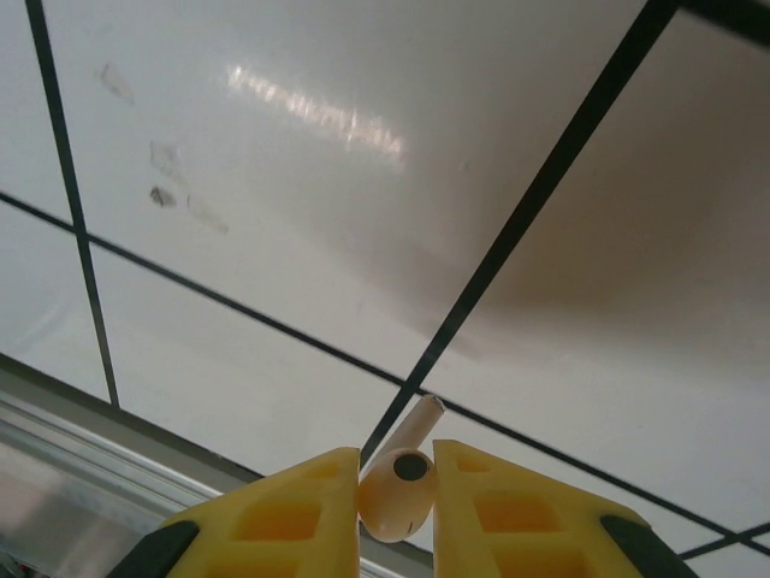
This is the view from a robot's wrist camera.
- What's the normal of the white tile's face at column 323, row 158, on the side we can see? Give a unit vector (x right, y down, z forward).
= x=-0.29, y=0.63, z=-0.72
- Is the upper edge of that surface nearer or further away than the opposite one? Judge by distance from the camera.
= nearer
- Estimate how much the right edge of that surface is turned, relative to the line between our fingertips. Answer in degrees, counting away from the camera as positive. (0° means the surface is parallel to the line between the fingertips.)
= -17
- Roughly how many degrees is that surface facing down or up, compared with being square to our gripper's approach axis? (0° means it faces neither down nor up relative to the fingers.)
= down by 15 degrees
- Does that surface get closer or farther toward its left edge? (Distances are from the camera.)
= farther
